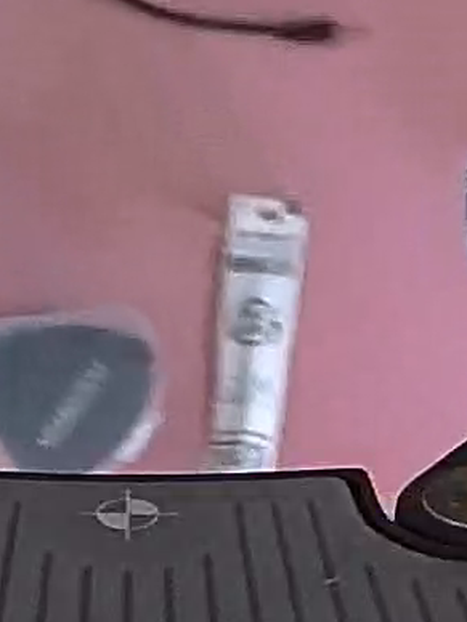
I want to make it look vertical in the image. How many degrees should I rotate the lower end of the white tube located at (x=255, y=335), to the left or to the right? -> Turn it 7° right
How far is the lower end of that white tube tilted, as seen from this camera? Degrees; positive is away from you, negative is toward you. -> -22
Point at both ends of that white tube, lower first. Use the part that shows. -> (x=238, y=472) and (x=270, y=197)
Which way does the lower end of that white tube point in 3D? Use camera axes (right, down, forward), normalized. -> (-0.11, 0.92, -0.38)
